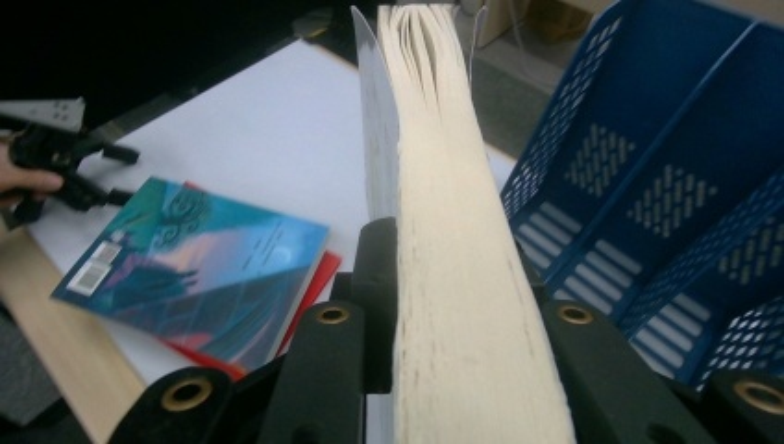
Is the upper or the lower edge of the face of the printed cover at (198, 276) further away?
Upper
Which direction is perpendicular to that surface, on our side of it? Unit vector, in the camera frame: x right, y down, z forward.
x=0.01, y=-0.53, z=-0.85
